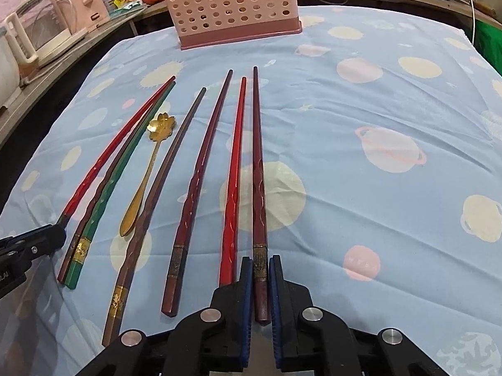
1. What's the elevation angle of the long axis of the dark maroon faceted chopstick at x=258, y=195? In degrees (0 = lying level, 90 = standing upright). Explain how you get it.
Ends: upper x=255, y=66; lower x=262, y=325
Axis, lower to upper (right, down, forward): [0.00, -0.79, 0.61]
Up: [-0.20, -0.59, -0.79]
Result: 1 degree.
